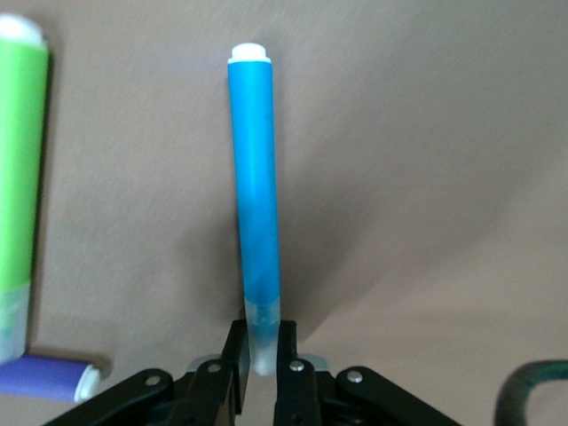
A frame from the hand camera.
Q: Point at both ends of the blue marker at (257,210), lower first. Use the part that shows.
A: (267,374) and (246,43)
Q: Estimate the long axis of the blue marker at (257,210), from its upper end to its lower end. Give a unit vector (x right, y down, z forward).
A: [0.04, 0.95, 0.30]
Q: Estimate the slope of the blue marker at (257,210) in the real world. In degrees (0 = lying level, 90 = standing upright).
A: 2°
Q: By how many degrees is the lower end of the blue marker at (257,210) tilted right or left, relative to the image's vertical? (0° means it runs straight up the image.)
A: right by 4°
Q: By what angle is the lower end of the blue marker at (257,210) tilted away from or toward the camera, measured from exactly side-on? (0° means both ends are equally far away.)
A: away by 21°
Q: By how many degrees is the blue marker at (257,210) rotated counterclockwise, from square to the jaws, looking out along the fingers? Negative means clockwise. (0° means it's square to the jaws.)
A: 2
